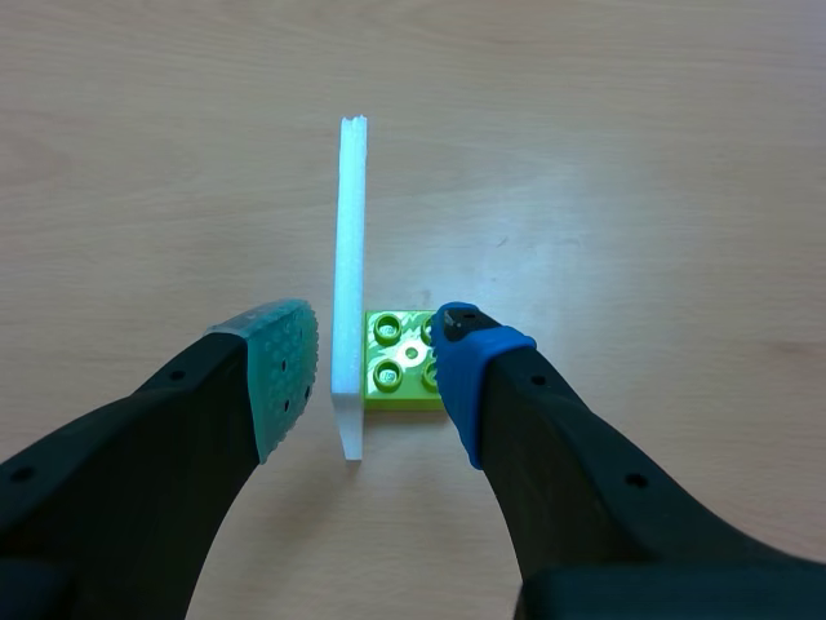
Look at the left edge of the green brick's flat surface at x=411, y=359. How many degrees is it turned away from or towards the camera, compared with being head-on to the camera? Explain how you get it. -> Normal (right, down, forward): (0.03, -0.29, -0.96)
Result: 1 deg towards
